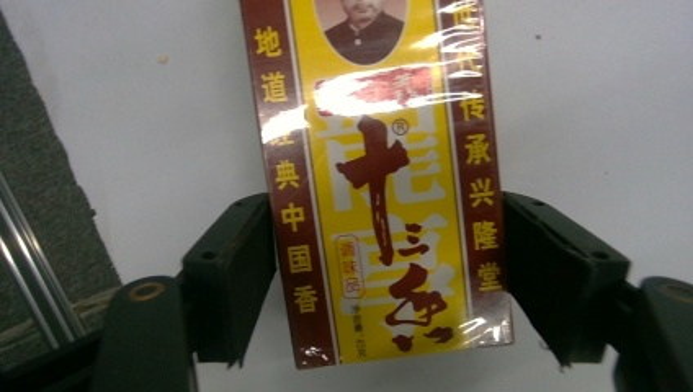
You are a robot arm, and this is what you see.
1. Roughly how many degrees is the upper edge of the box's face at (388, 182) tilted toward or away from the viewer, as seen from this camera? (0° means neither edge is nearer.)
3° toward
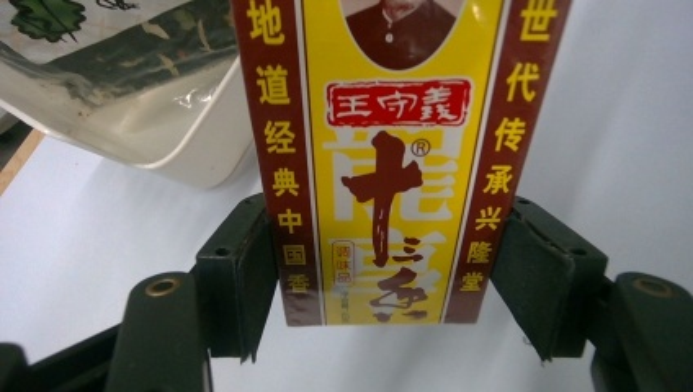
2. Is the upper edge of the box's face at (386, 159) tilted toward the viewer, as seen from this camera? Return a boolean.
True
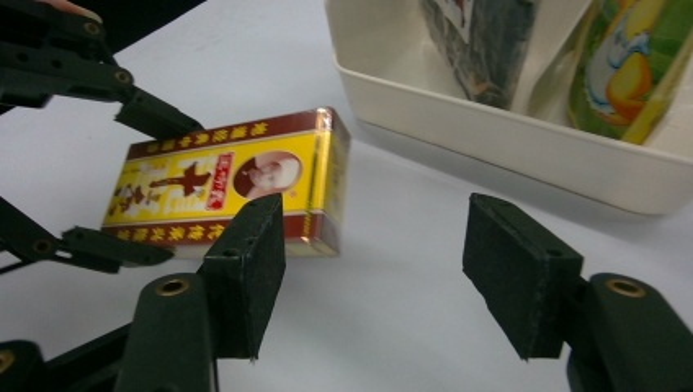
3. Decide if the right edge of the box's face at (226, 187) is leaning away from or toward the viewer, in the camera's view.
Toward
